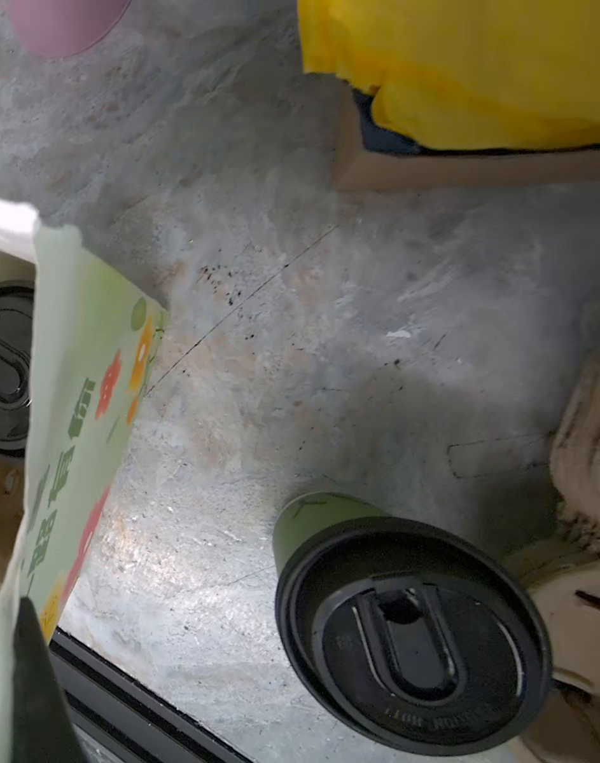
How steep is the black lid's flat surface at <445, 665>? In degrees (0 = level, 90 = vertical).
2°
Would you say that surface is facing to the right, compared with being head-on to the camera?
yes
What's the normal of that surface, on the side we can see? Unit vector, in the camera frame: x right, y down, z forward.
[0.22, 0.03, -0.98]
